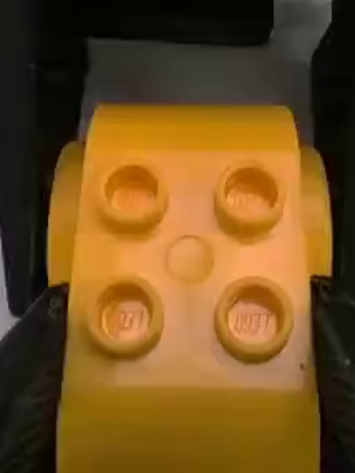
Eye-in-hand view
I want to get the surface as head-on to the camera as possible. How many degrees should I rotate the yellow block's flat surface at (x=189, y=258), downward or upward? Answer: Turn it down by 18°
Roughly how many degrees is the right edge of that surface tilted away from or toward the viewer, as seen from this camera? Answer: 0°
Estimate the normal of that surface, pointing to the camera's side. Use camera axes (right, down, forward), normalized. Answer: [-0.02, -0.34, -0.94]
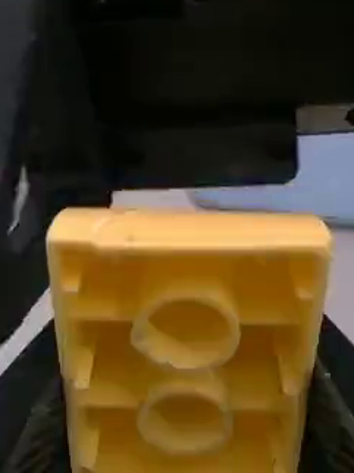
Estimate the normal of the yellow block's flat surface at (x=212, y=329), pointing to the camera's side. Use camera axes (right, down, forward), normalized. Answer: [-0.01, 0.54, -0.84]
